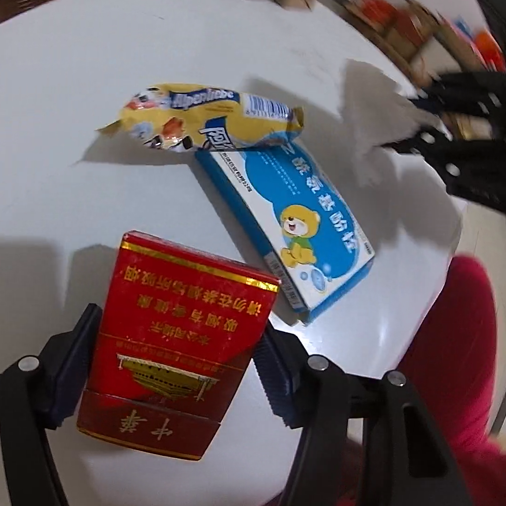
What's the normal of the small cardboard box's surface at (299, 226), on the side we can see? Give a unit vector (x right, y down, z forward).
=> (0.32, -0.21, -0.92)
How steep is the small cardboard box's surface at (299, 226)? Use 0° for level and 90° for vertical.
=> 3°
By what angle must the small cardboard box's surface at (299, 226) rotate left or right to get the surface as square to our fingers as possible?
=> Turn it 2° left
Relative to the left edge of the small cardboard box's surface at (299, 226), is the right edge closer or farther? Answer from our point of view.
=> Farther
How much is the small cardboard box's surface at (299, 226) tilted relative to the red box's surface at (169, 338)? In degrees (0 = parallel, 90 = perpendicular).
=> 18°
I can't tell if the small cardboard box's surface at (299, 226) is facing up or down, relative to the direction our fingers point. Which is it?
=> Up
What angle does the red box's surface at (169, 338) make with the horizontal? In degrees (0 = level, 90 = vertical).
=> 20°
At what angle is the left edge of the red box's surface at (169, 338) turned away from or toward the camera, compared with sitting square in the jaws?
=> 0°
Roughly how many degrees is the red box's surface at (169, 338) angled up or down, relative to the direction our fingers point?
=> 14° up
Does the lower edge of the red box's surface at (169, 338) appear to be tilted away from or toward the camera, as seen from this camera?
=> Away from the camera
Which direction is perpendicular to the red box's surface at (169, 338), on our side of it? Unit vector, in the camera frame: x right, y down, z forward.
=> (0.28, 0.09, -0.96)
